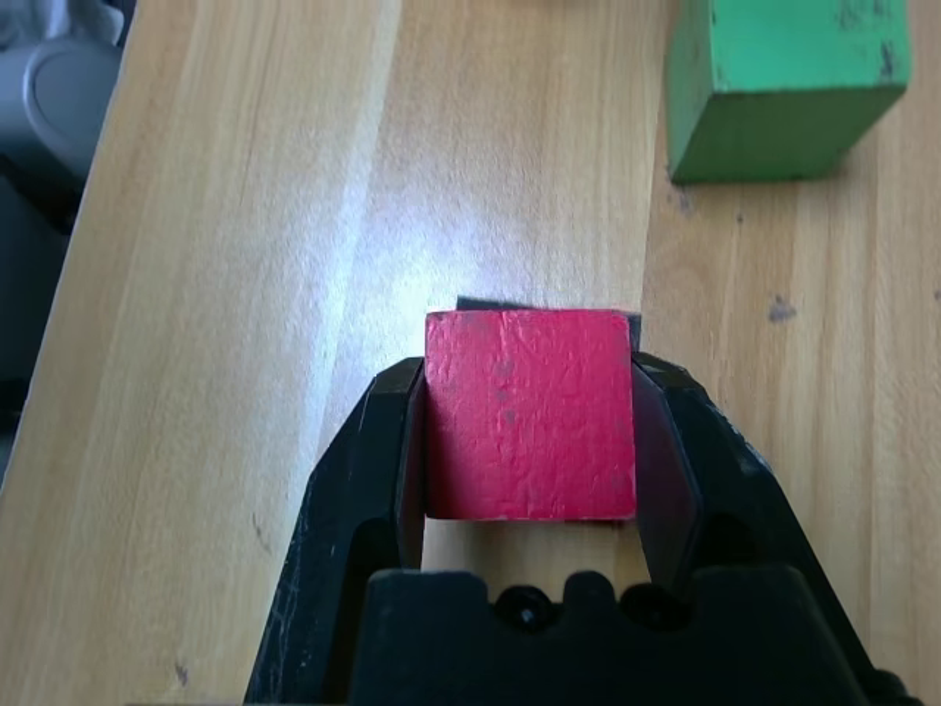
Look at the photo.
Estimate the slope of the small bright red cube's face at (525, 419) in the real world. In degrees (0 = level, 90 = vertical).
4°
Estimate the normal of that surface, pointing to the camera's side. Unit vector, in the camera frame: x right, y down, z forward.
[-0.03, -0.16, -0.99]
